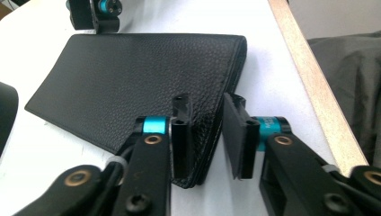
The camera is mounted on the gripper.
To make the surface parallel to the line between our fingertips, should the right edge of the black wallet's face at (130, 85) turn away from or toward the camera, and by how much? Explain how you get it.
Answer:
Normal (right, down, forward): [-0.40, -0.37, -0.84]
Line between the fingertips: [1.00, 0.00, 0.00]
Result: Turn it 24° away from the camera.
